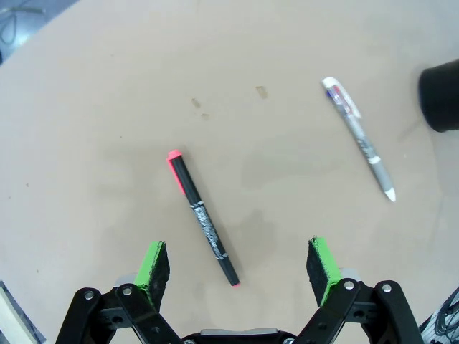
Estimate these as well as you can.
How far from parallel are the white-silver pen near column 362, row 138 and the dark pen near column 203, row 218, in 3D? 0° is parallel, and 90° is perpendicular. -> 10°
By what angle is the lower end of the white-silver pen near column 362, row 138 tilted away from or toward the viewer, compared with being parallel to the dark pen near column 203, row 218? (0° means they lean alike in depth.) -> away by 5°
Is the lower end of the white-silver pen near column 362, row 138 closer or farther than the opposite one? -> farther
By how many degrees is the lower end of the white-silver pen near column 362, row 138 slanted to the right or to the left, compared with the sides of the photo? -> right by 29°
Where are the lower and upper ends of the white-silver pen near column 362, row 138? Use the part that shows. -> column 393, row 202 and column 325, row 78
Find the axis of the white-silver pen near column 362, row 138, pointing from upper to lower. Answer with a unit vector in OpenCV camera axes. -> x=0.56, y=0.82, z=0.08
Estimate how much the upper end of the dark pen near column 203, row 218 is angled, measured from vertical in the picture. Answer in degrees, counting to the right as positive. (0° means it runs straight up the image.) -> -26
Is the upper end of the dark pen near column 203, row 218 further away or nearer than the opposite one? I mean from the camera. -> nearer
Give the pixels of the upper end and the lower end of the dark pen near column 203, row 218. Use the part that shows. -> column 171, row 150 and column 237, row 285
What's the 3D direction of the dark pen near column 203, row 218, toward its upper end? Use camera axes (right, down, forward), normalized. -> x=-0.41, y=-0.91, z=-0.08
